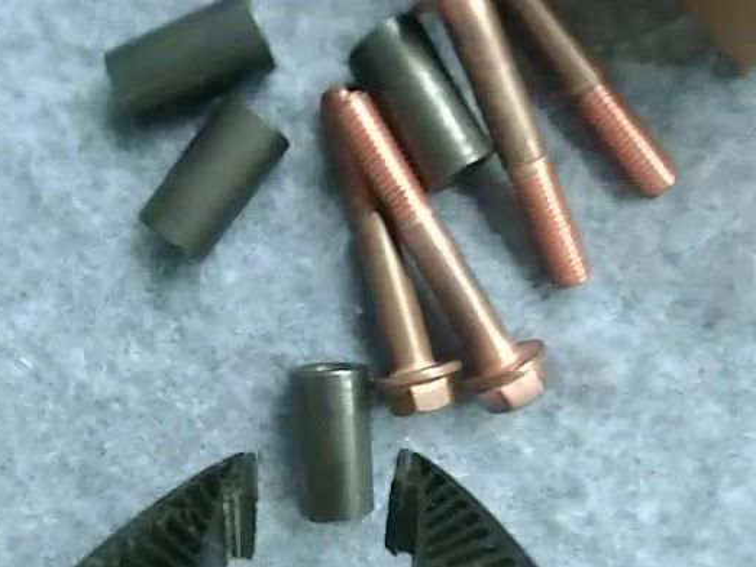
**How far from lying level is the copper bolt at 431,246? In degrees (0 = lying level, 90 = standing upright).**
3 degrees.

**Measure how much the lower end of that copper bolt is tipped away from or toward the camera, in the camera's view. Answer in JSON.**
{"direction": "away", "degrees": 3}

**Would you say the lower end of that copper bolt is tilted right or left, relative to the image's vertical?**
Right.

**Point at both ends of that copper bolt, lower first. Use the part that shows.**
523,406 and 338,83

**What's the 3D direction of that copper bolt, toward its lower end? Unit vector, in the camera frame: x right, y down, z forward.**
(0.51, 0.86, 0.05)

